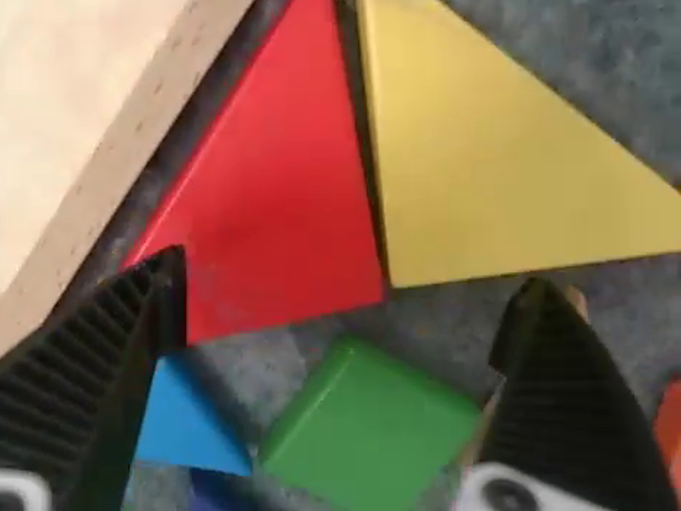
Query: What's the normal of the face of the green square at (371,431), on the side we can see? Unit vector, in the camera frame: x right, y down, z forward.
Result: x=0.18, y=0.40, z=-0.90
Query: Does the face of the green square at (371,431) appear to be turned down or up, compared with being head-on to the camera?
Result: Down
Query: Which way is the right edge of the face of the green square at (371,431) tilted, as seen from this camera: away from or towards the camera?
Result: Away
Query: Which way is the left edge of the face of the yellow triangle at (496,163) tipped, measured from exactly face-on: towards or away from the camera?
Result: Towards
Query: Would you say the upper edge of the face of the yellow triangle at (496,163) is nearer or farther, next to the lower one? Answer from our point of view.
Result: Nearer
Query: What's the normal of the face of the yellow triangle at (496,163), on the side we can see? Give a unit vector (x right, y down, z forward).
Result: x=0.16, y=0.39, z=-0.91
